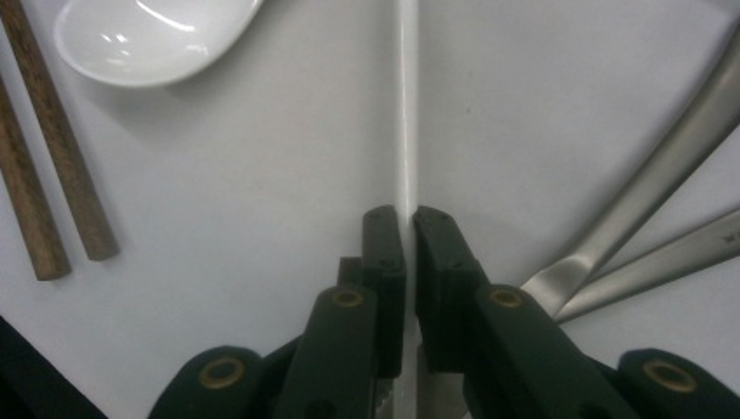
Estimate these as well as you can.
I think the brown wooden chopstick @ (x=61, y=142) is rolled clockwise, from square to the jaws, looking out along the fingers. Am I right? No.
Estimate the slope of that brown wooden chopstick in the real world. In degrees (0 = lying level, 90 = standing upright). 1 deg.
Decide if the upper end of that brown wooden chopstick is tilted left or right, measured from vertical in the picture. Left.
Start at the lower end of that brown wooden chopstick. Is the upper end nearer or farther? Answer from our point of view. Farther.
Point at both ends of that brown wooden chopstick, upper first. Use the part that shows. (x=6, y=0) and (x=104, y=259)
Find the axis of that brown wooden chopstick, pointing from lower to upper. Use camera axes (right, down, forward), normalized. [-0.45, -0.88, 0.17]
